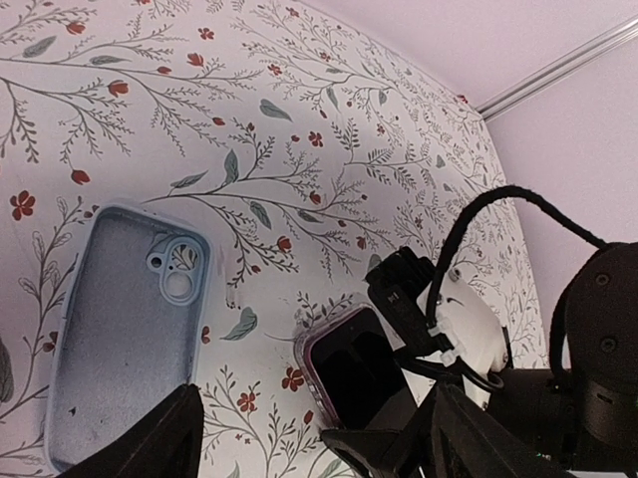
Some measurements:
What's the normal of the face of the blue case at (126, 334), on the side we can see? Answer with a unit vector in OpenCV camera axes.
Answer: x=0.59, y=-0.31, z=-0.75
